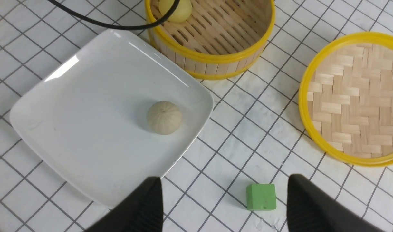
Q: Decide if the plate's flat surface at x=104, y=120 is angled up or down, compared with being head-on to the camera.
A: Up
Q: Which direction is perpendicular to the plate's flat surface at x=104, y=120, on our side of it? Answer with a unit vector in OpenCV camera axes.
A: [0.06, -0.38, -0.92]
